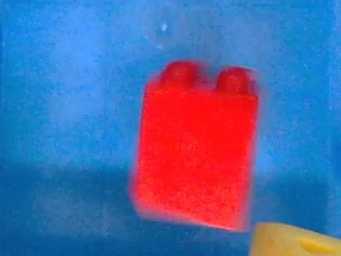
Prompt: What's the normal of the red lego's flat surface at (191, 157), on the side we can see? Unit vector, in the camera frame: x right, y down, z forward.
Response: [-0.08, 0.22, -0.97]

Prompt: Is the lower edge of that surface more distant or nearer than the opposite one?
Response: more distant

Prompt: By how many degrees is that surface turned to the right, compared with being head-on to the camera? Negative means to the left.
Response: -2

